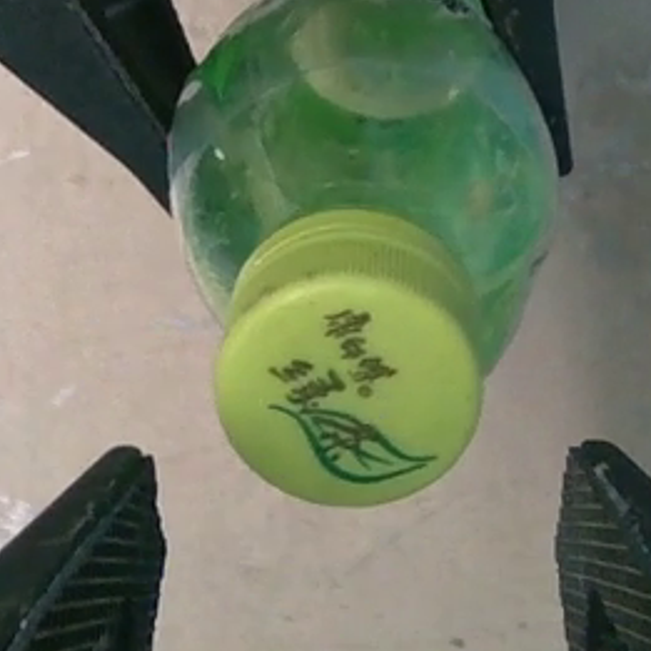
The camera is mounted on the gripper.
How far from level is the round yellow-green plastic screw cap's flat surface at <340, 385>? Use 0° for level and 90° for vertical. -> 26°.
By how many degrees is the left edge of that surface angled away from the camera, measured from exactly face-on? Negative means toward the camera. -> 3
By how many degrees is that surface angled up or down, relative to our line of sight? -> Down by 32°.
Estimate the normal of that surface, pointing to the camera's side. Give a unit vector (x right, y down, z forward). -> [-0.06, 0.48, -0.87]
